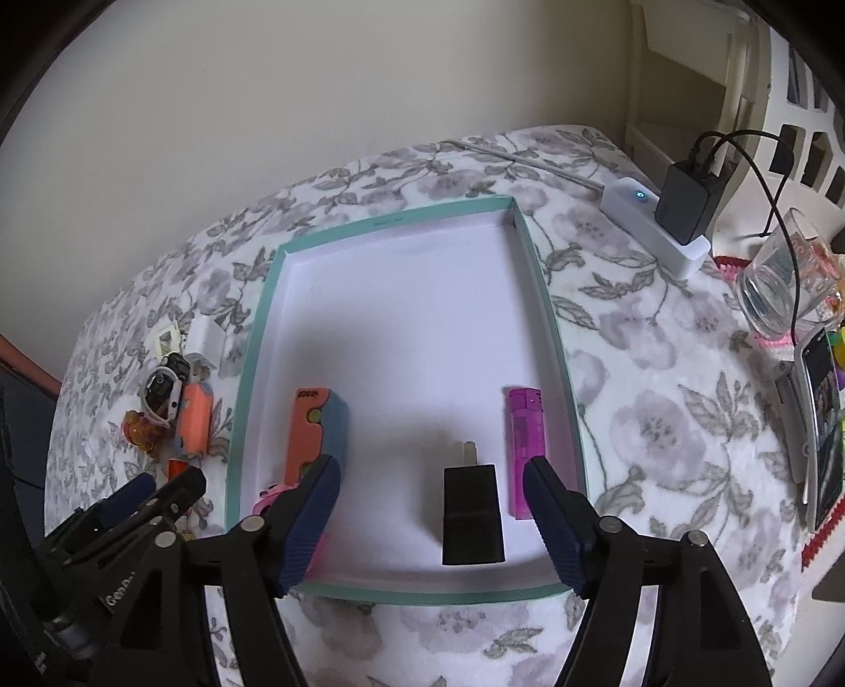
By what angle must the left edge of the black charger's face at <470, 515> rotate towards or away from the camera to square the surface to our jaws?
Turn it 12° towards the camera
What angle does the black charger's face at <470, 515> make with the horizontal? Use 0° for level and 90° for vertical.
4°
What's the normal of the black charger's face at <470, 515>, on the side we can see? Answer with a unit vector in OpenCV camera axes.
x=-0.21, y=-0.55, z=-0.81
